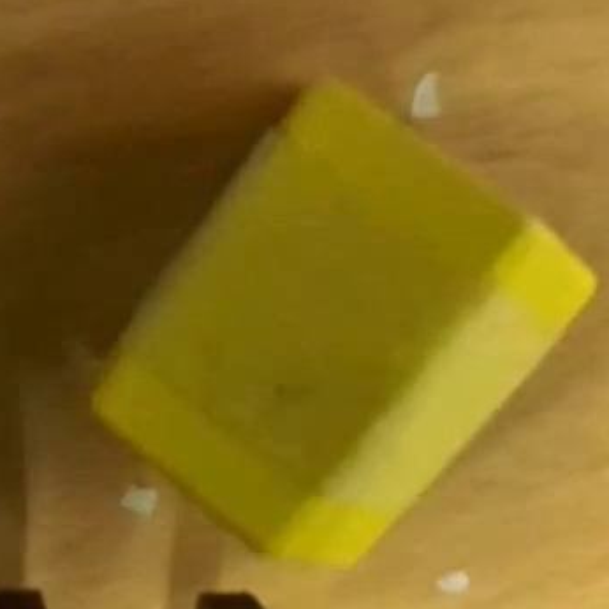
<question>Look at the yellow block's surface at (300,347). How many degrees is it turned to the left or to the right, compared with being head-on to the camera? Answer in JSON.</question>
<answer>{"direction": "left", "degrees": 7}</answer>
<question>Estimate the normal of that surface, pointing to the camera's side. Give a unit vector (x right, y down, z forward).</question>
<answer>x=-0.12, y=-0.07, z=-0.99</answer>
